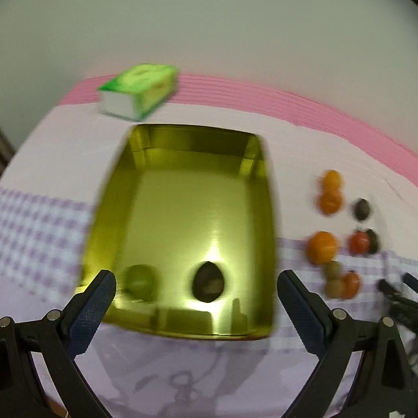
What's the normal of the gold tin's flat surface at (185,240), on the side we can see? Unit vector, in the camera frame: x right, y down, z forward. [0.11, -0.48, -0.87]
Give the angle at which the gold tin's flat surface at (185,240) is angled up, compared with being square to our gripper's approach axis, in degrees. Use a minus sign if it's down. 43
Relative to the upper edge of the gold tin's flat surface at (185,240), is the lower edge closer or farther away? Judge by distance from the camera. Closer
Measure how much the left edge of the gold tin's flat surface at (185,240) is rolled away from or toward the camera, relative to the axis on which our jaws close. 2° toward the camera
